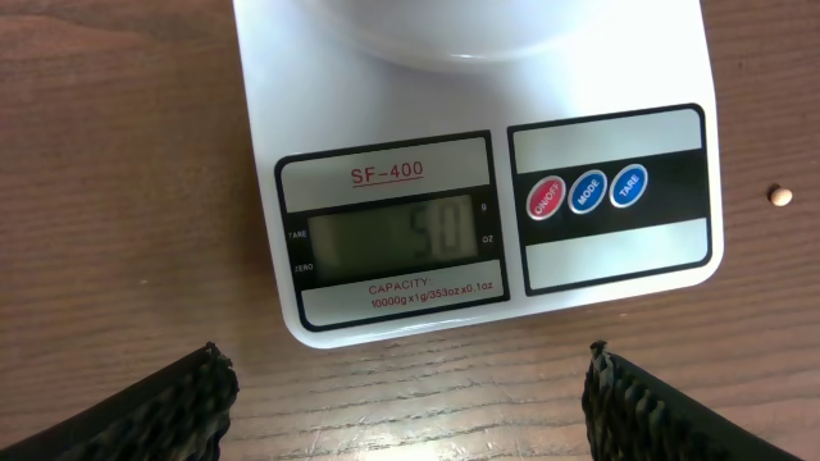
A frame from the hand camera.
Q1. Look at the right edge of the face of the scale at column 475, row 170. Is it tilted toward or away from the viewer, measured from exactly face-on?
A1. Away from the viewer

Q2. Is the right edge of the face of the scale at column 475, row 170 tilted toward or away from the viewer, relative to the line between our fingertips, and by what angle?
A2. Away from the viewer by 6°

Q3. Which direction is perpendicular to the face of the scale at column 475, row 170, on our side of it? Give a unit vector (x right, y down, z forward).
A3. [0.09, 0.07, -0.99]

